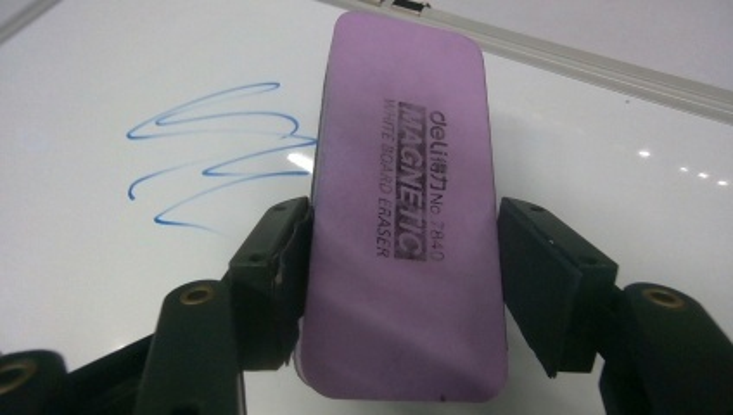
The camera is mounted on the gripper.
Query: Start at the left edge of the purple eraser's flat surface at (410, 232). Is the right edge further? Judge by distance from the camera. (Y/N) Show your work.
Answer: Normal (right, down, forward): [0.13, -0.32, -0.94]
Result: Y
